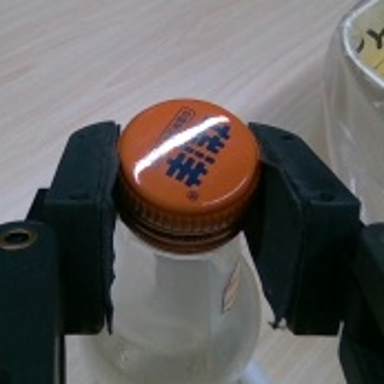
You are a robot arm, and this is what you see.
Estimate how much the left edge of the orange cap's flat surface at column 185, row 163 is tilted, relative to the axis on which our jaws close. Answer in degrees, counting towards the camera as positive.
-2

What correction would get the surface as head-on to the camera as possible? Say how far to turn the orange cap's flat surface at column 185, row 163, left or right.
turn it 3 degrees left

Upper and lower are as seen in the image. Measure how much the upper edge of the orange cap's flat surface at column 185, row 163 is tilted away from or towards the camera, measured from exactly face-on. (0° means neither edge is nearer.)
36 degrees away from the camera

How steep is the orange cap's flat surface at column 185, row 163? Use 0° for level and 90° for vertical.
4 degrees

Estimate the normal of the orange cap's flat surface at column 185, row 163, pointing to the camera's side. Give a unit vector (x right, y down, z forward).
[0.05, -0.54, -0.84]

